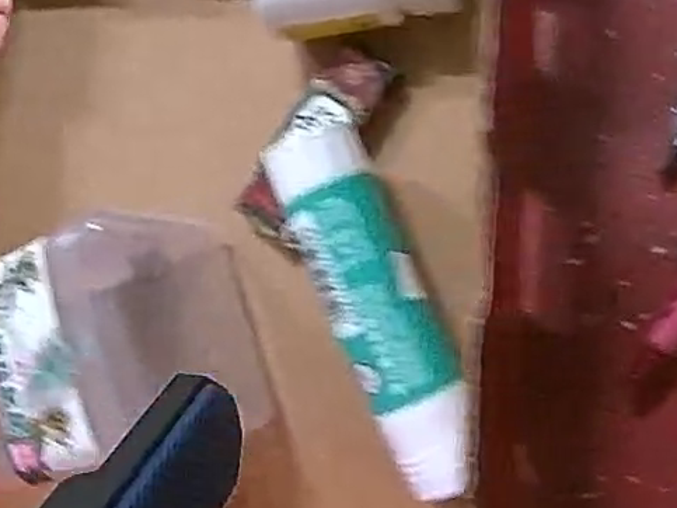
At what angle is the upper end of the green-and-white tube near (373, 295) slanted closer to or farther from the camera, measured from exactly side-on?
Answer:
Farther from the camera by 3 degrees
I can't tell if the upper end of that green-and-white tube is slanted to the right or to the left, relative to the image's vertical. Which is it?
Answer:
To the left
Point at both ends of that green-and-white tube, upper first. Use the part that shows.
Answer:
(290, 90) and (466, 495)
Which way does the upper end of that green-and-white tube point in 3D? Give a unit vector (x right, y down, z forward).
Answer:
x=-0.38, y=-0.92, z=0.10
